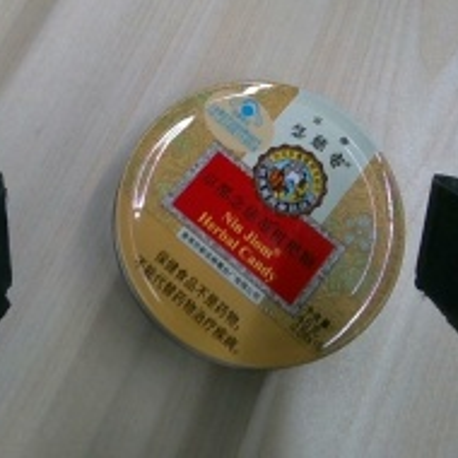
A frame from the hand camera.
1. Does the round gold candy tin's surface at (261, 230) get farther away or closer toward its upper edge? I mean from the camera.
Farther away.
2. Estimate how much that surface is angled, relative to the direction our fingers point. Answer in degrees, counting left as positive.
-2
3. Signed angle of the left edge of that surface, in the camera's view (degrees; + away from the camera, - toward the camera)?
-12
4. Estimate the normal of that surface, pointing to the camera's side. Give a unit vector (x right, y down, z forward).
(0.14, -0.16, -0.98)
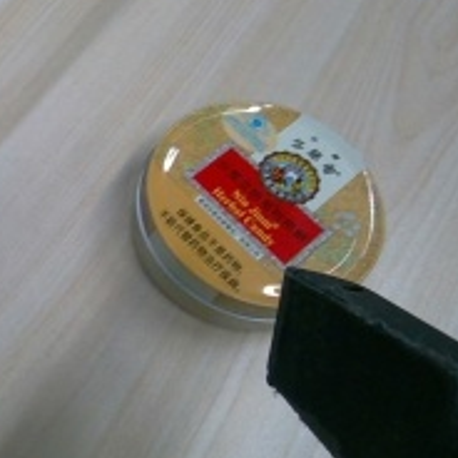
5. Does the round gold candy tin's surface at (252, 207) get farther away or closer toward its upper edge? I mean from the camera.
Farther away.
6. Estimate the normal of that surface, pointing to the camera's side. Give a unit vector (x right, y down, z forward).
(0.36, -0.44, -0.82)
